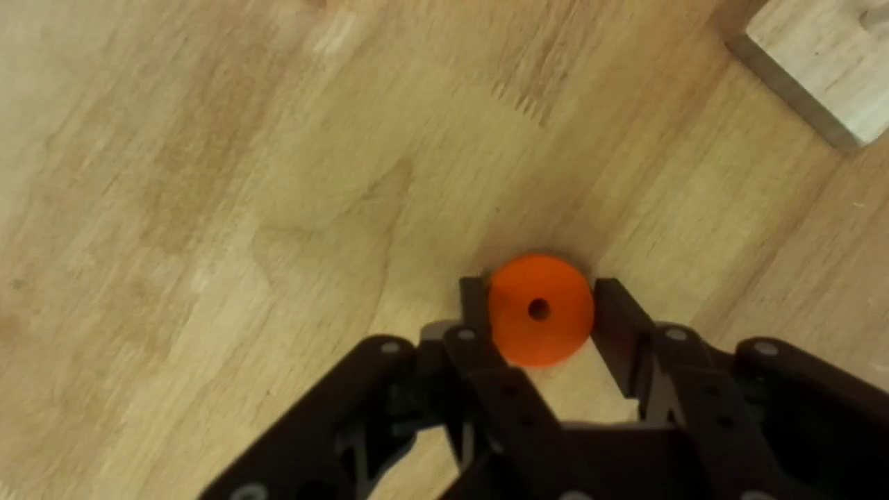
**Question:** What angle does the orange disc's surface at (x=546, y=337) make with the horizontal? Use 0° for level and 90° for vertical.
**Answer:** 8°.

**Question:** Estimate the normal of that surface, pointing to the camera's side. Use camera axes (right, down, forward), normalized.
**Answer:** [0.00, -0.07, -1.00]

